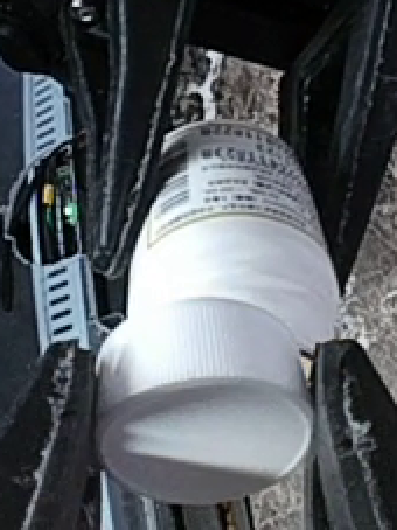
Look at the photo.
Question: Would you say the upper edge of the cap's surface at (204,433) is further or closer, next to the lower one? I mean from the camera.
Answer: closer

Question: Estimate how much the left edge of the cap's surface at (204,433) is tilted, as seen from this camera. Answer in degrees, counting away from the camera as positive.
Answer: -5

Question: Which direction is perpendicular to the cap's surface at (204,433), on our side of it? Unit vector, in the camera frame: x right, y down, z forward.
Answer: [0.05, 0.59, -0.80]

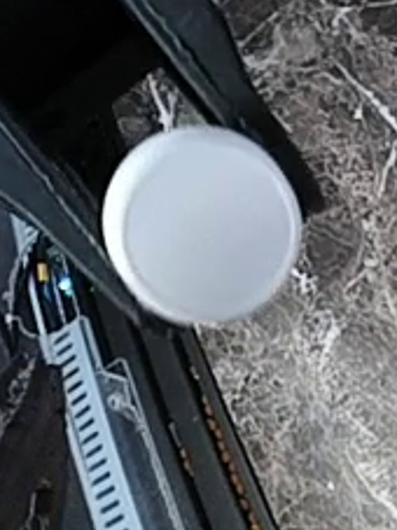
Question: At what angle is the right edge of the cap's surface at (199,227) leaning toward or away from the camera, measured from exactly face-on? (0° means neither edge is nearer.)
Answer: 5° away from the camera

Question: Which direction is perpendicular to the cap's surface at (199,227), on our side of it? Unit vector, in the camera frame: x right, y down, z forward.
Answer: [0.09, 0.11, -0.99]

